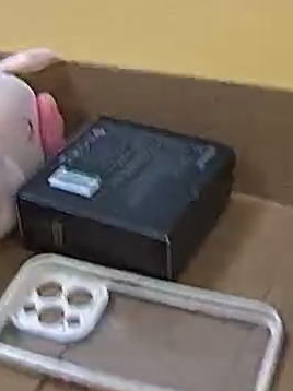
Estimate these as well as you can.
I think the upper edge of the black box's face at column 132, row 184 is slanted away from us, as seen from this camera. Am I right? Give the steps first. Normal (right, down, forward): [-0.03, -0.79, -0.61]
Result: Yep
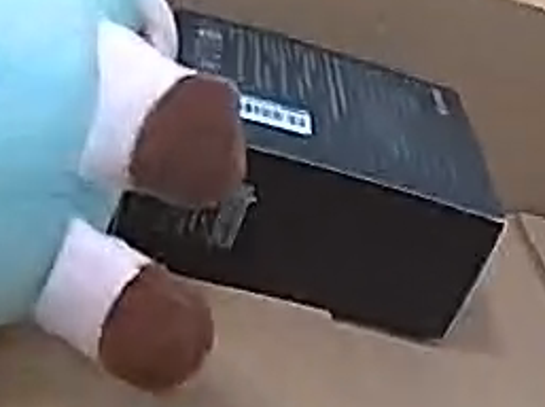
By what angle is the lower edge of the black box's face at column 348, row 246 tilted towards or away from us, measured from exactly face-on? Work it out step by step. Normal (right, down, forward): [0.07, 0.44, -0.90]
Result: Away by 28 degrees
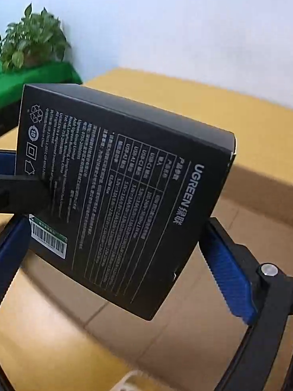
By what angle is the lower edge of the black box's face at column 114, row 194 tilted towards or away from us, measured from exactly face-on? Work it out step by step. Normal (right, down, forward): [-0.26, 0.34, -0.90]
Result: Away by 21 degrees
